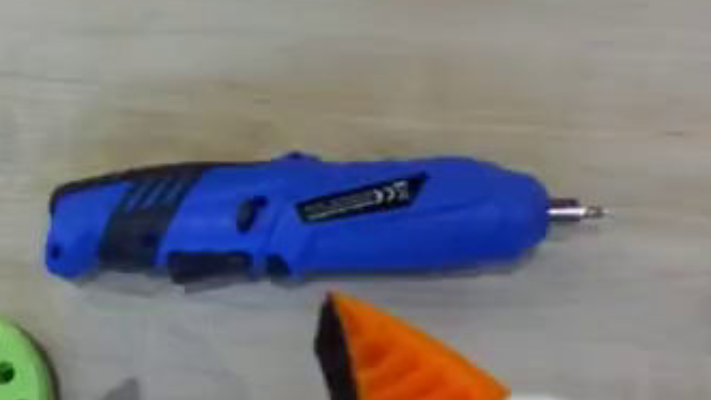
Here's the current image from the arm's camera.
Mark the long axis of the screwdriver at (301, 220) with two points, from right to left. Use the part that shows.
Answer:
(604, 212) and (42, 228)
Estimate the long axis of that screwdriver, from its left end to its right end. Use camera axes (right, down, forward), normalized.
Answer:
[1.00, -0.02, 0.07]
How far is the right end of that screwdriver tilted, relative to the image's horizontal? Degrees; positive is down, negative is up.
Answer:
-2
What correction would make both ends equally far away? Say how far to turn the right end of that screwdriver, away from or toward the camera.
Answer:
Turn it toward the camera by 1 deg.
